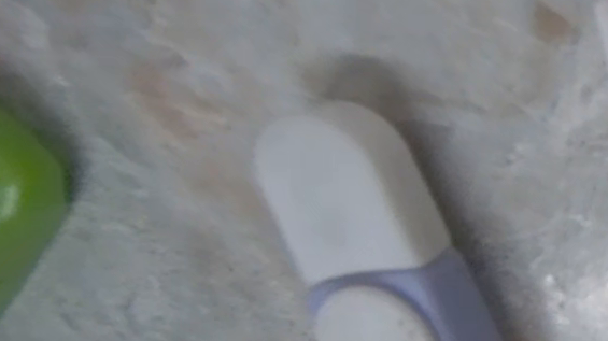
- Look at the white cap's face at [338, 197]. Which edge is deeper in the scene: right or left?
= Left.
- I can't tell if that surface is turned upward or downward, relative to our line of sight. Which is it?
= Down.
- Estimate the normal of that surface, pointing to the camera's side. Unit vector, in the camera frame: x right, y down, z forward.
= (-0.70, 0.26, -0.66)
